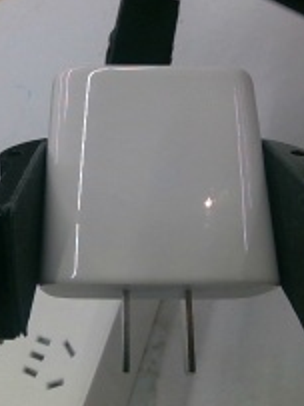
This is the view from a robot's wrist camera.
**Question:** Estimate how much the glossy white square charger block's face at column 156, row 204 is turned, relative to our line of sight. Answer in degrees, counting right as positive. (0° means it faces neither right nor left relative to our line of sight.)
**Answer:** 6

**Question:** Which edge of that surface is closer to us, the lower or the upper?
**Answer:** The lower edge.

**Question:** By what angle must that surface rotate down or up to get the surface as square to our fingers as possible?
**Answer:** Turn it 39 degrees down.

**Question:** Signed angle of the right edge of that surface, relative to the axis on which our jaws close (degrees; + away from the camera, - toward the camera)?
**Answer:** 1

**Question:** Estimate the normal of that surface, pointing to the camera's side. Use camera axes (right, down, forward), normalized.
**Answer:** [0.09, -0.29, -0.95]

